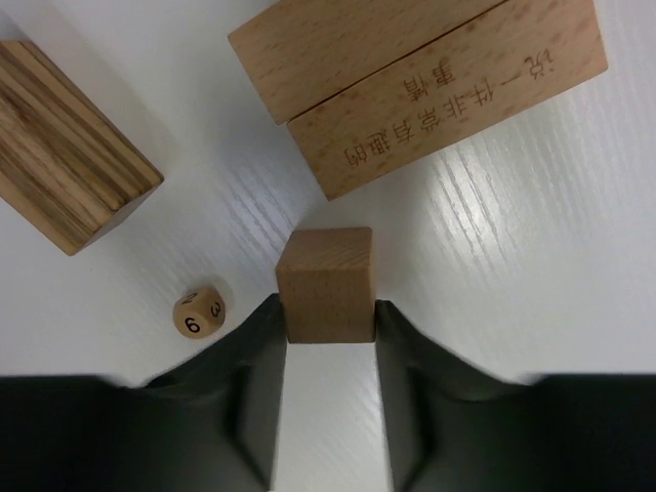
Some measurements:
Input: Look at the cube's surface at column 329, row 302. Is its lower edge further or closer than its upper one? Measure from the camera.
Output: further
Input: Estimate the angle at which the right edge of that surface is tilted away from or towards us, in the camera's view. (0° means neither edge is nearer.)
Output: 6 degrees towards us
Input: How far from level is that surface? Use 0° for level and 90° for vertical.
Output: 2 degrees
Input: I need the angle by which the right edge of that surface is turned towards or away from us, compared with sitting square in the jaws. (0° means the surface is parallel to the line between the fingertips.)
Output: 5 degrees towards us
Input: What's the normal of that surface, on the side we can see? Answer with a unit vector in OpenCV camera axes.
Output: [-0.10, 0.41, -0.91]
